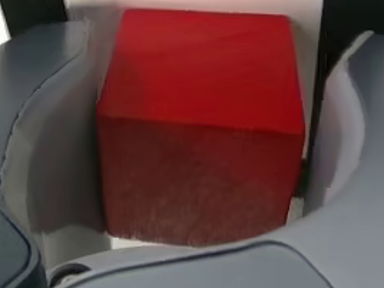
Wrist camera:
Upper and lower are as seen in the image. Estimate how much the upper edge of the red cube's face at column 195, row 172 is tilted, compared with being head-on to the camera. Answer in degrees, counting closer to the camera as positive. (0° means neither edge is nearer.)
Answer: 42
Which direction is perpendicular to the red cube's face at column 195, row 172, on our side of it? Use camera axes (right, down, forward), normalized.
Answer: (-0.07, 0.63, -0.77)
